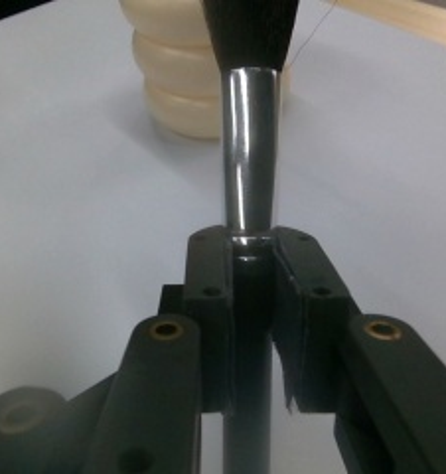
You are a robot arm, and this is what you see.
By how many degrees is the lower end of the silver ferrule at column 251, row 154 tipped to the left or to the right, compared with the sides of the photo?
0 degrees

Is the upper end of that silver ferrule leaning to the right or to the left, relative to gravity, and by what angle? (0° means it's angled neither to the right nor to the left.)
4 degrees to the right

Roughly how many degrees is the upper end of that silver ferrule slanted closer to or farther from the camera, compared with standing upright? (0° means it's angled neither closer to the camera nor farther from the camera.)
37 degrees farther from the camera

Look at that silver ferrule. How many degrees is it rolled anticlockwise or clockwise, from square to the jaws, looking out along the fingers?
1 degree anticlockwise

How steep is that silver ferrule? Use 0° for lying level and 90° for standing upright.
53 degrees

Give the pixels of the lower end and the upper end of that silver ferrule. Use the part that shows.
column 251, row 236 and column 252, row 67

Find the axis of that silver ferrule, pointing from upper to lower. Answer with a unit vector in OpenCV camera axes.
[0.01, 0.98, 0.22]

